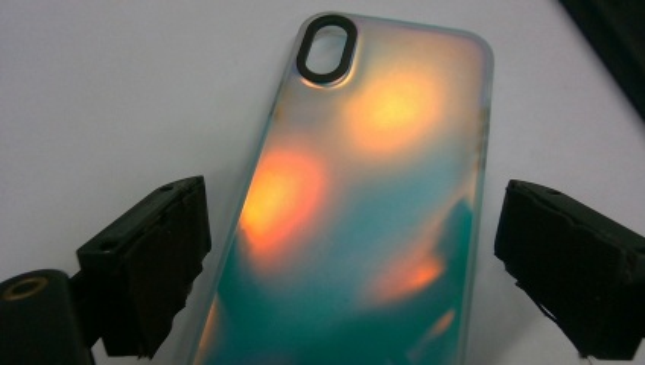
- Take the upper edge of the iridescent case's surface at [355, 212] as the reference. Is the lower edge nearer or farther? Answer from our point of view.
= nearer
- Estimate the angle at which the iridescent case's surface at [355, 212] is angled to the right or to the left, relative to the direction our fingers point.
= to the left by 1°
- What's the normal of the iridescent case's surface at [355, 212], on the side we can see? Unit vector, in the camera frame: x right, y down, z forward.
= [-0.01, -0.31, -0.95]
